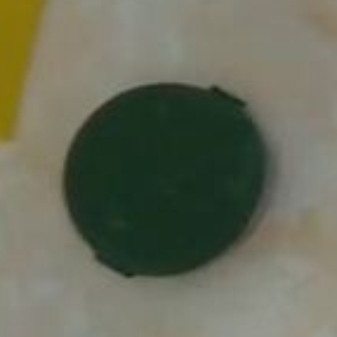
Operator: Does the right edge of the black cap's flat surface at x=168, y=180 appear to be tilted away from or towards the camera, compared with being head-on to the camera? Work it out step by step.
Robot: Normal (right, down, forward): [-0.37, -0.25, -0.89]
Result: towards
